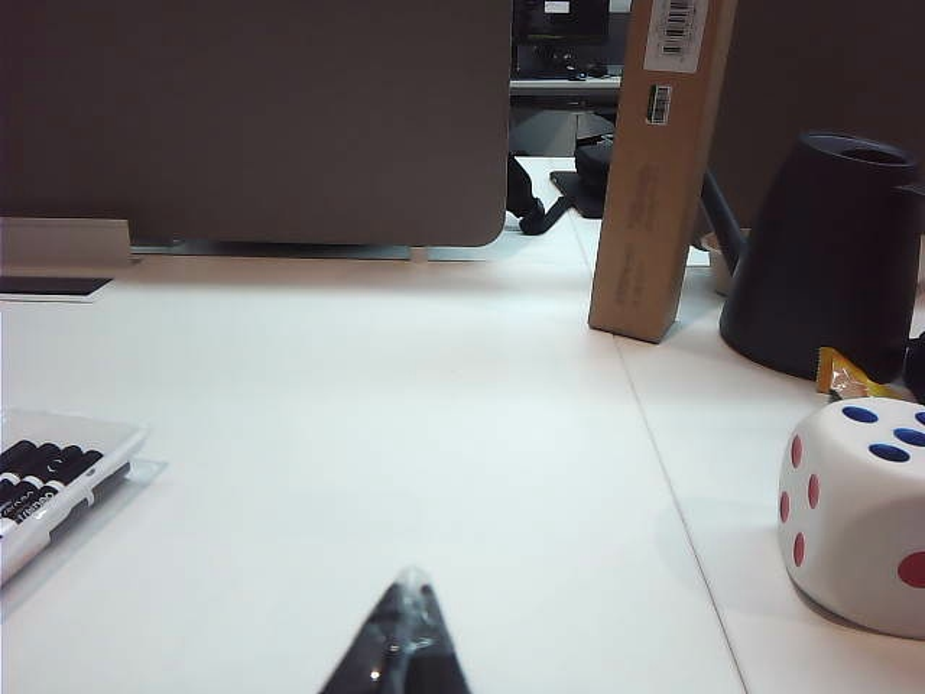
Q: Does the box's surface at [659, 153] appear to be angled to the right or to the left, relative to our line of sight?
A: left
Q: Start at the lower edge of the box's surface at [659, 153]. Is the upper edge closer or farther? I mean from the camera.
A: closer
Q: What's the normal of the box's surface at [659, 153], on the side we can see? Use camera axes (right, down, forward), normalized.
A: (-0.49, 0.46, -0.74)
